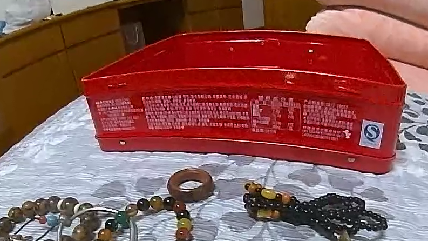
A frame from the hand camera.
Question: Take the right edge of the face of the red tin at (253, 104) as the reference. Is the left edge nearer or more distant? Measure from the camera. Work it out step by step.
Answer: Normal (right, down, forward): [-0.28, 0.38, -0.88]
Result: More distant.

